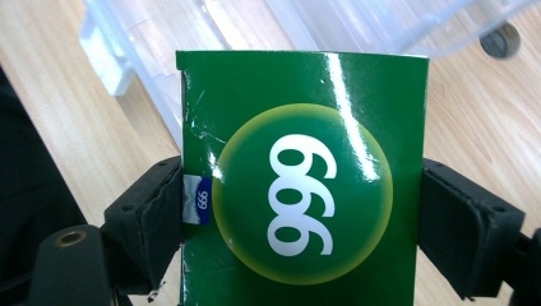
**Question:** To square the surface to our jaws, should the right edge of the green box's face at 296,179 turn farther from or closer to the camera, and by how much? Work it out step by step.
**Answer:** Normal (right, down, forward): x=-0.02, y=0.09, z=-1.00
Line between the fingertips: x=1.00, y=0.01, z=0.01
Result: turn it farther from the camera by 2°

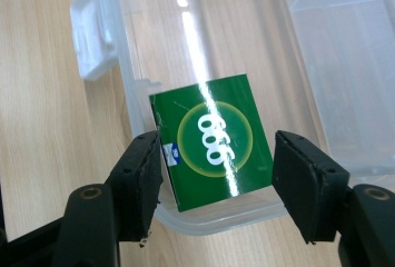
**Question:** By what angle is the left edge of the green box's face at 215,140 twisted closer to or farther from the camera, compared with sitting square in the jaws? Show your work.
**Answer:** Normal (right, down, forward): x=0.09, y=-0.14, z=-0.99
Line between the fingertips: x=1.00, y=0.01, z=0.01
Result: closer to the camera by 5°

